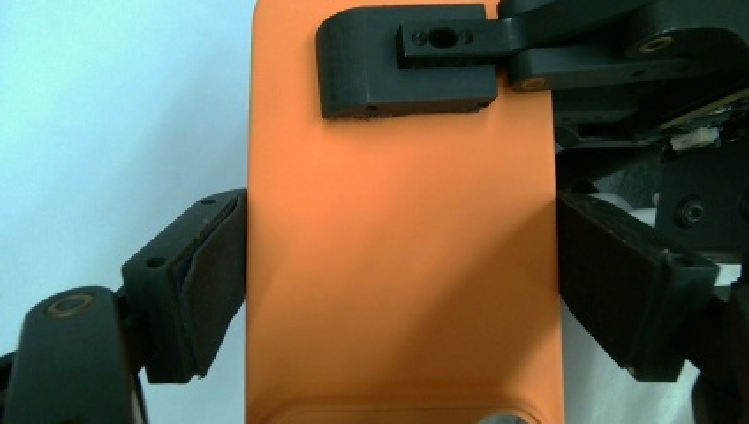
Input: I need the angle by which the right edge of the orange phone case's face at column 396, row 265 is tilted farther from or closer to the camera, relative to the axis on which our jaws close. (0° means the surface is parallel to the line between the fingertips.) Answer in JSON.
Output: {"direction": "farther", "degrees": 2}
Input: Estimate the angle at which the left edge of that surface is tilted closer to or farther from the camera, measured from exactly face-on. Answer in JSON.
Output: {"direction": "closer", "degrees": 5}
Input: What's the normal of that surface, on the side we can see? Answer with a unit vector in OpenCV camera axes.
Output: x=0.03, y=-0.07, z=-1.00
